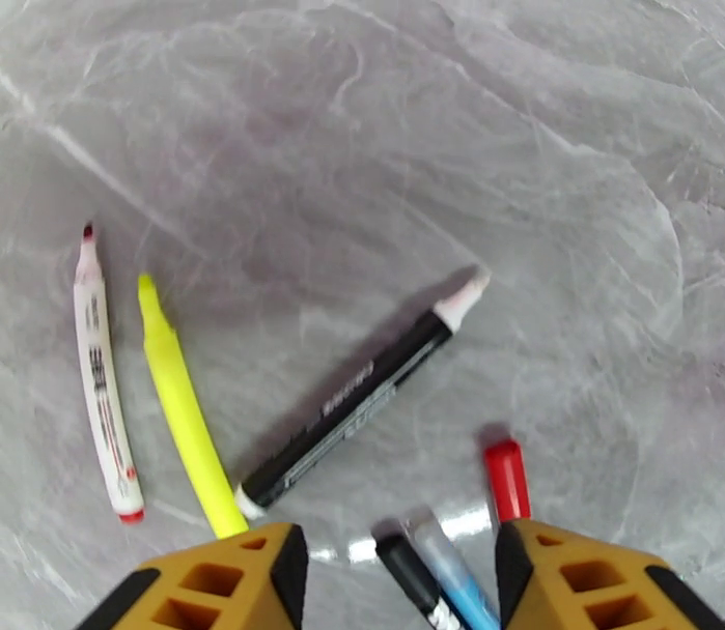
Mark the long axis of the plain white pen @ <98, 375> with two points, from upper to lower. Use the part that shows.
<89, 224> and <133, 523>
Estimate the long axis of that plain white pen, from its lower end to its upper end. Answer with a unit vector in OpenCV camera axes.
(-0.10, -0.99, -0.01)
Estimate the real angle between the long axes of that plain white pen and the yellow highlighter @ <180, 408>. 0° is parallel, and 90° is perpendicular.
10 degrees
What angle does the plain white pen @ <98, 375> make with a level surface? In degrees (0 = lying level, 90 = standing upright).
2 degrees
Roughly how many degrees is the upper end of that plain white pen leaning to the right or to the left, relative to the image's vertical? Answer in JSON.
{"direction": "left", "degrees": 8}
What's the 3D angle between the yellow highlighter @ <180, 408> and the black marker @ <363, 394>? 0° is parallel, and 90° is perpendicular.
64 degrees
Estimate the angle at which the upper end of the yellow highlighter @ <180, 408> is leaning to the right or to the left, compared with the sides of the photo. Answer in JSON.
{"direction": "left", "degrees": 19}
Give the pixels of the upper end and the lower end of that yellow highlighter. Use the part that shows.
<143, 274> and <234, 535>
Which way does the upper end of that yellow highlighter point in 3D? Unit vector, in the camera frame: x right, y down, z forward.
(-0.28, -0.96, -0.03)
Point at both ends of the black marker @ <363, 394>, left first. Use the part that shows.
<240, 510> and <488, 275>
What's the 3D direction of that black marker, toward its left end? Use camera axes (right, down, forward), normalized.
(-0.73, 0.68, -0.08)
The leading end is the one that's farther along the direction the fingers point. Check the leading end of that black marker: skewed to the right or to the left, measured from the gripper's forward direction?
Right
